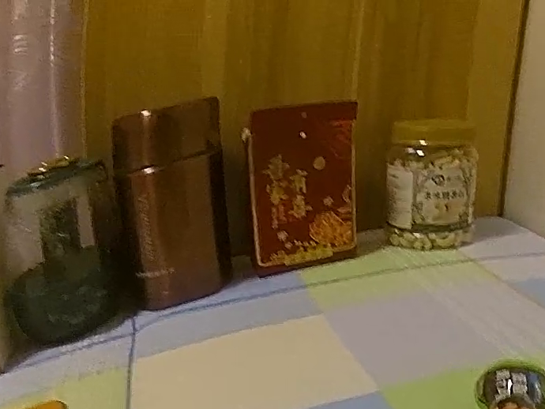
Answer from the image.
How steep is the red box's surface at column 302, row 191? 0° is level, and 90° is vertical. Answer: 90 degrees
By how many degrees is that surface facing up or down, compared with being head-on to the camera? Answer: 9 degrees down
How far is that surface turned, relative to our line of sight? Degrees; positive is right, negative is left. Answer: 14
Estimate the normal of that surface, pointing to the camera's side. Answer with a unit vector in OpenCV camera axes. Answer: (0.20, 0.17, -0.97)
